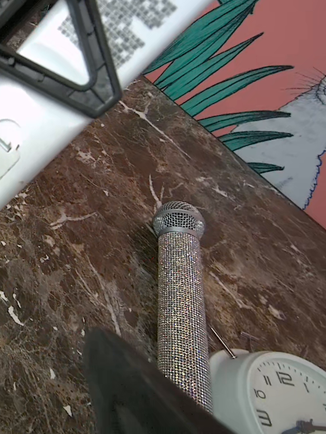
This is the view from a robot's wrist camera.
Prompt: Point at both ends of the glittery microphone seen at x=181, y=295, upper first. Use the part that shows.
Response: x=179, y=201 and x=182, y=403

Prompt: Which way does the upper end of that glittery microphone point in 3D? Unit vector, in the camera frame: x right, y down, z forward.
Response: (0.04, -0.80, 0.59)

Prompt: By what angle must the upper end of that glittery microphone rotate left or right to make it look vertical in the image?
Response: Turn it 1 degree right.

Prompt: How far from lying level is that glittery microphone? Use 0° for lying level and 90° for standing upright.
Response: 3 degrees.

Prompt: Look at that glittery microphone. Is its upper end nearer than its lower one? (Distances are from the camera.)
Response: No.

